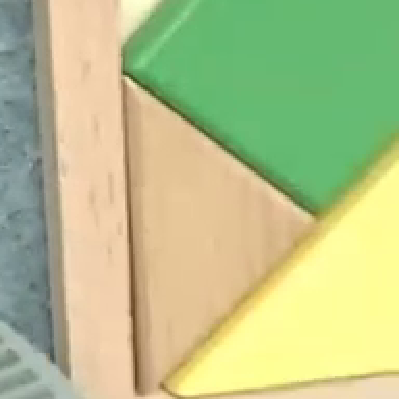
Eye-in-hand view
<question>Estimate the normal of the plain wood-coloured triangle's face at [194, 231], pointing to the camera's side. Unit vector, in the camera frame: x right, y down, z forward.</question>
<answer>x=0.36, y=0.28, z=-0.89</answer>
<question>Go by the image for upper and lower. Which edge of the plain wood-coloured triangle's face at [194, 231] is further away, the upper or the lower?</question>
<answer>lower</answer>
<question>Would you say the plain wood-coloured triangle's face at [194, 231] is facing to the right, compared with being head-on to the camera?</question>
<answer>yes</answer>
